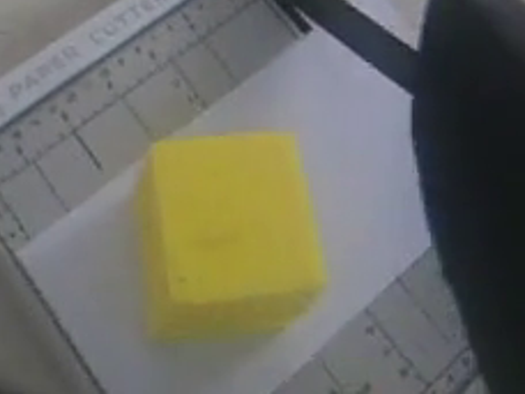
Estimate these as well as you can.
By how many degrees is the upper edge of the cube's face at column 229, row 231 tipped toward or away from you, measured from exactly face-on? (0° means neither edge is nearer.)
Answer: away by 17 degrees
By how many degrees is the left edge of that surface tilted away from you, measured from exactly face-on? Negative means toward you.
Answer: -12
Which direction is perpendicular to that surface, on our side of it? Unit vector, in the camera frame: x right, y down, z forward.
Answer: [0.22, -0.31, -0.92]
